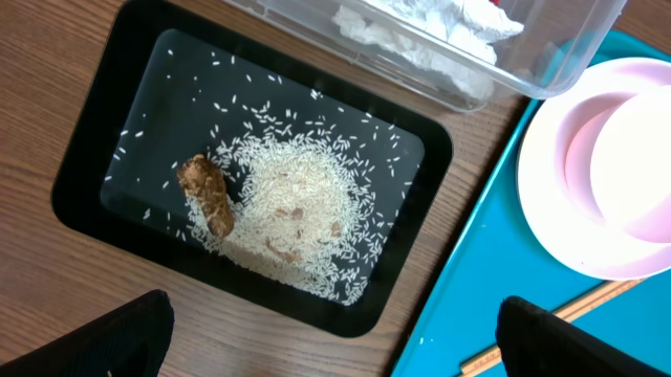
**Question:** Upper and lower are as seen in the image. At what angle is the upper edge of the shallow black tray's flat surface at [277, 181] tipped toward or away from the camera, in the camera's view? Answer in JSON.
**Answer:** {"direction": "toward", "degrees": 4}

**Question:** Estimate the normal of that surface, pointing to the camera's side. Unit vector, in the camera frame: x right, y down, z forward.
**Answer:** x=0.03, y=0.09, z=-1.00

